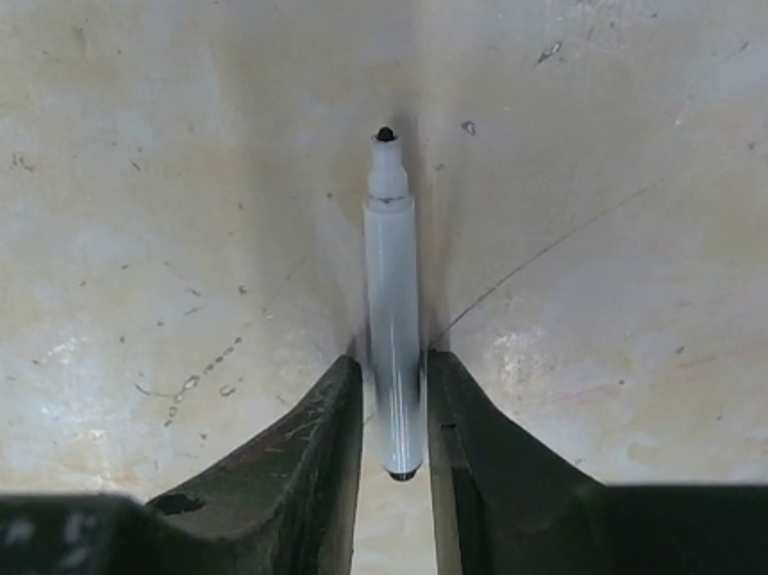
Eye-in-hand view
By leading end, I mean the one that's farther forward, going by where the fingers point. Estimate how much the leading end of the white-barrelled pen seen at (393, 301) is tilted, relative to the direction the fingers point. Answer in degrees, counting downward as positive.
-74
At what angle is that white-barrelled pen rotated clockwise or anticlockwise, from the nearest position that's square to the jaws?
2° anticlockwise
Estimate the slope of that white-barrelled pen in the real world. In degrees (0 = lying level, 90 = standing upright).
1°
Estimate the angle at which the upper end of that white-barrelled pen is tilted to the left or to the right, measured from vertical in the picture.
3° left
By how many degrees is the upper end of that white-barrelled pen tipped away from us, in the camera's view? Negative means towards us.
-40
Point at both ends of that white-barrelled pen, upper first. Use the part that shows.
(385, 127) and (402, 479)
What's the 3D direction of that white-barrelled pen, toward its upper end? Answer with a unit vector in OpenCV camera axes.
[-0.05, -0.81, -0.59]
